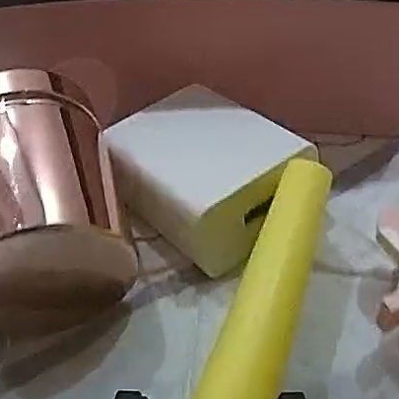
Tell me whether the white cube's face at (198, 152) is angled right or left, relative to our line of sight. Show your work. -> Normal (right, down, forward): (-0.12, -0.75, -0.65)
Result: left
